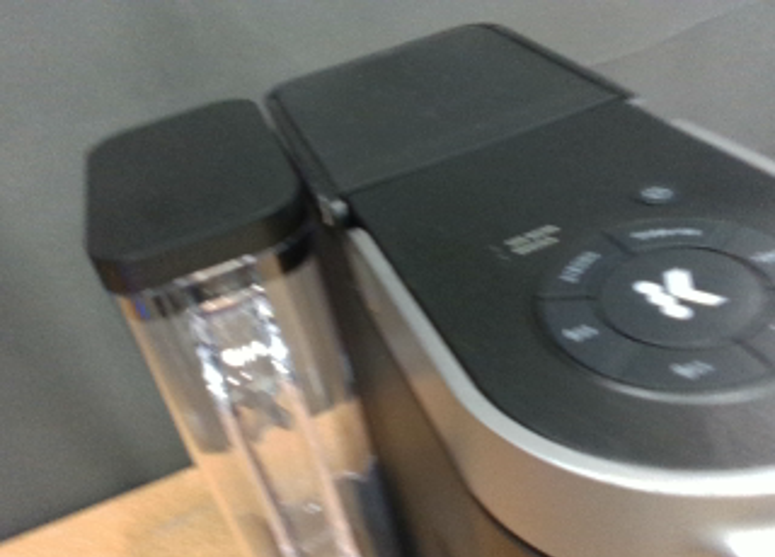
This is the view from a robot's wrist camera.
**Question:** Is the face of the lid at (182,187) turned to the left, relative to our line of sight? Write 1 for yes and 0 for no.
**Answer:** 1

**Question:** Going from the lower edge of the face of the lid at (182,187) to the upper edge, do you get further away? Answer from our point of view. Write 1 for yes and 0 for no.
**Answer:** 1

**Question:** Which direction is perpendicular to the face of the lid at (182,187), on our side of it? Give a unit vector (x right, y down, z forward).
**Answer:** [-0.18, -0.79, -0.59]

